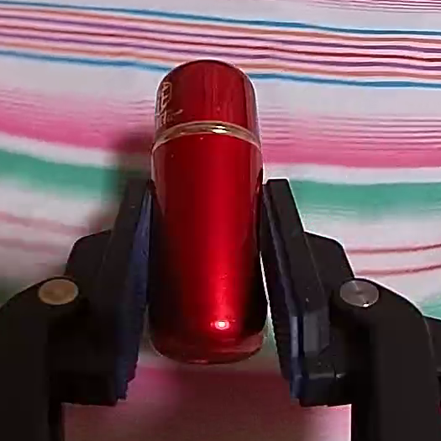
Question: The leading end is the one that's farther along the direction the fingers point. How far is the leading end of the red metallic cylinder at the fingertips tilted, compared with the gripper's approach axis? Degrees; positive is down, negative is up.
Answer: -41

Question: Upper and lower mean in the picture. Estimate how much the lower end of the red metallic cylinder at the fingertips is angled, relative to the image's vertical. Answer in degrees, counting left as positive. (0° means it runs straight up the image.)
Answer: -1

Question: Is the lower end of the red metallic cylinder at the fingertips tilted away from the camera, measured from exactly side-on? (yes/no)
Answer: no

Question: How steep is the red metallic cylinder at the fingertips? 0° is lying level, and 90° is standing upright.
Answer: 10°

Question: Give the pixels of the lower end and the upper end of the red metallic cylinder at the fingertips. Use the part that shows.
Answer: (210, 364) and (205, 59)

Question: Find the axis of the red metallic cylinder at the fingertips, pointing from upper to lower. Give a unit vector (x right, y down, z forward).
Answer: [0.02, 0.96, -0.28]

